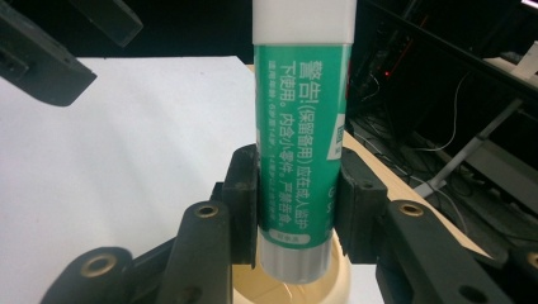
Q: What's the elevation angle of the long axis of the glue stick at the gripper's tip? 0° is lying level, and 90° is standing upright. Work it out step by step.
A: Ends: lower x=290, y=283; upper x=307, y=0
Axis, upper to lower (right, down, forward): (-0.02, 0.94, 0.33)
Up: (0.29, -0.72, -0.63)
Result: 64°
